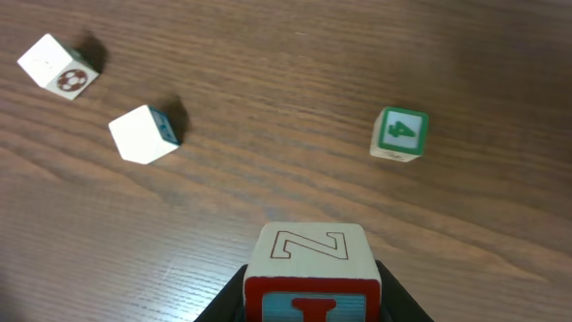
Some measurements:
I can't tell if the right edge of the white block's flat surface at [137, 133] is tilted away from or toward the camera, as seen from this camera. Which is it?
toward the camera
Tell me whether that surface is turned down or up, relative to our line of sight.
up
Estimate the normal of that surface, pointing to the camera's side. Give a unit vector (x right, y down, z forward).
(-0.10, -0.10, -0.99)
